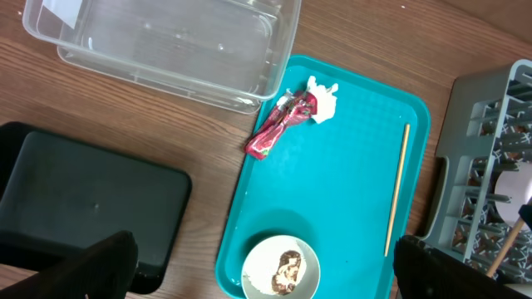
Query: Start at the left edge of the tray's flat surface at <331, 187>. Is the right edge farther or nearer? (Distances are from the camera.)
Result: Farther
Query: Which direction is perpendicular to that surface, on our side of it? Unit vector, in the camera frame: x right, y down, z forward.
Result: x=0.15, y=-0.04, z=-0.99
